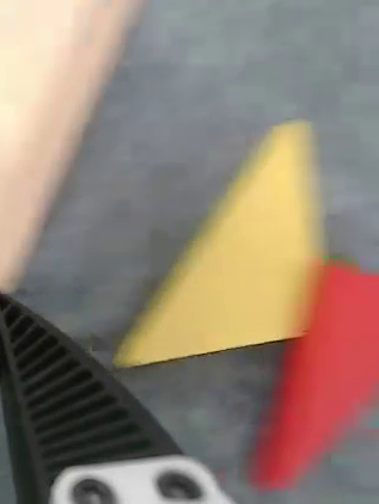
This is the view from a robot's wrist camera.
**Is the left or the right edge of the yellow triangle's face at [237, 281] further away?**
Right.

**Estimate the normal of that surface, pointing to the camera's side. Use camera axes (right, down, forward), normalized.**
(0.57, -0.03, -0.82)

